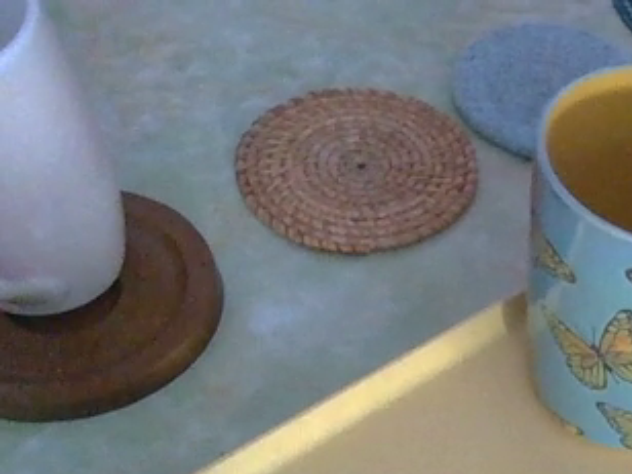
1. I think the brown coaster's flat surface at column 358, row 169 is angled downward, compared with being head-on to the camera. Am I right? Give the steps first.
Normal (right, down, forward): x=-0.14, y=-0.70, z=-0.70
Result: no
